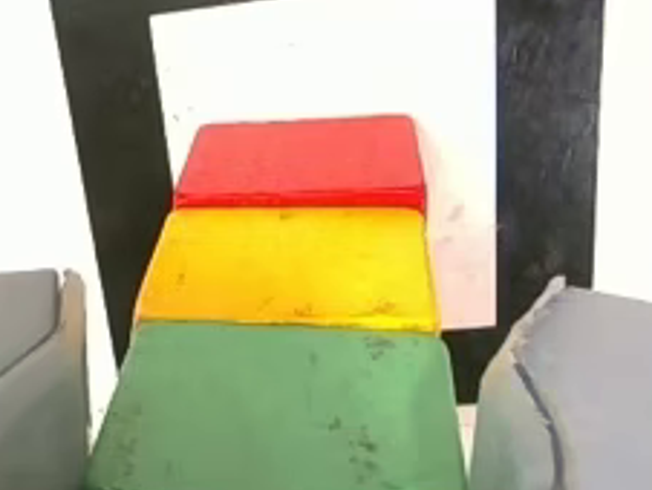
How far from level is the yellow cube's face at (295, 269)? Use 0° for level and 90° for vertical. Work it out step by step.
Normal (right, down, forward): [0.01, -0.92, -0.39]
Up: [0.02, 0.39, -0.92]
Result: 90 degrees
